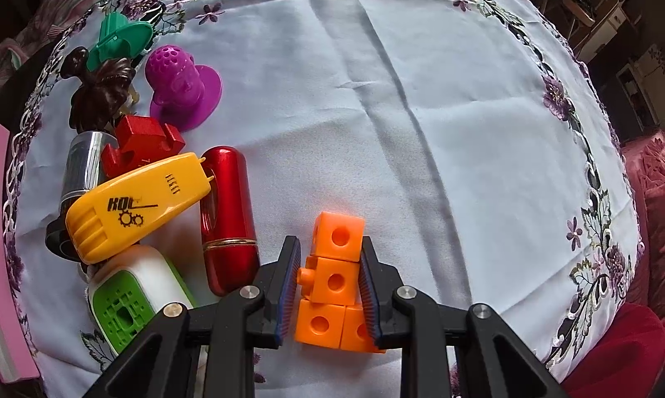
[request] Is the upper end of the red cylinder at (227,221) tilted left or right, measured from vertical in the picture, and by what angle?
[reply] 1° left
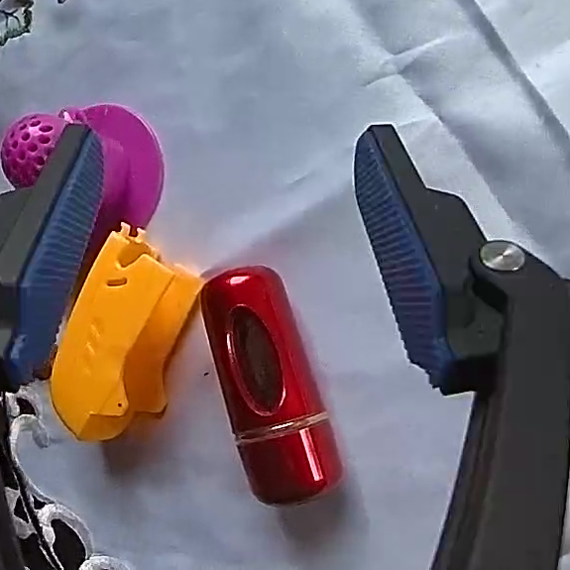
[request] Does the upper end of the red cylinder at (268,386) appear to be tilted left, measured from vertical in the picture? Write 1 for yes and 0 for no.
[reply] 1
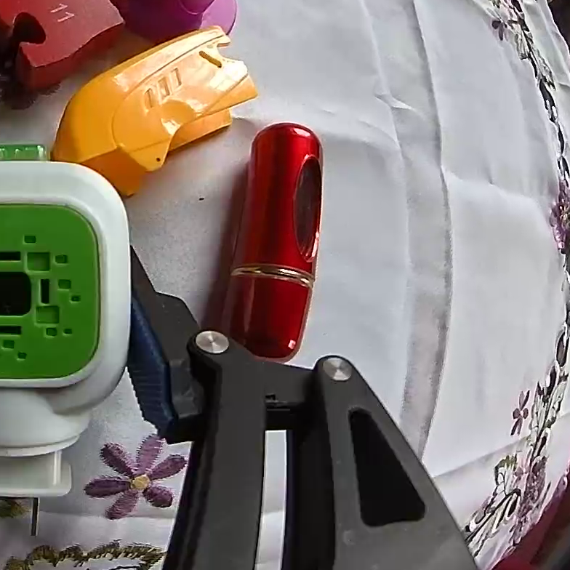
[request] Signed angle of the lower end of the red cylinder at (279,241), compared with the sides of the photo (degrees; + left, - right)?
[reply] 7
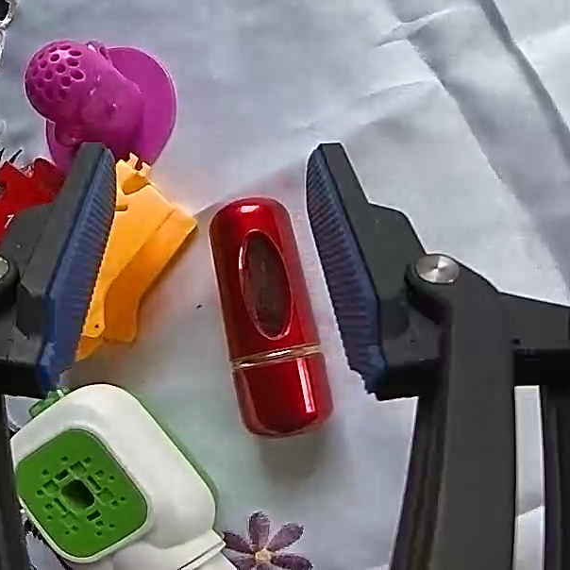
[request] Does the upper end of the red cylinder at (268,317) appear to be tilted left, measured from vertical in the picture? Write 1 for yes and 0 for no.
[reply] 1
